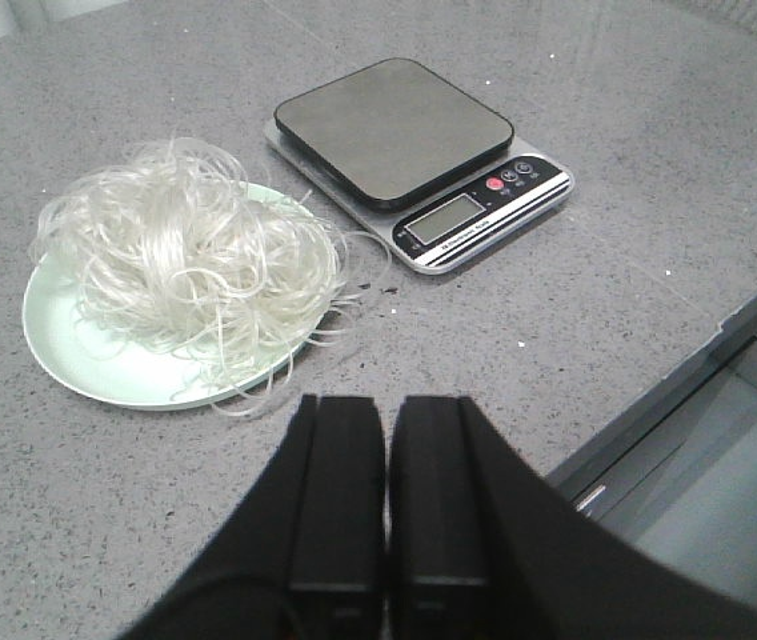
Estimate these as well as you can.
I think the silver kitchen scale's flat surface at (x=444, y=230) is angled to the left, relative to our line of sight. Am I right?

No

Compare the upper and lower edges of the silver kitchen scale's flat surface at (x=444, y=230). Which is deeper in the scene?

Upper

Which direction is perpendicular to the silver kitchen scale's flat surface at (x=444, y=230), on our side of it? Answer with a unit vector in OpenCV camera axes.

[0.07, -0.55, -0.83]

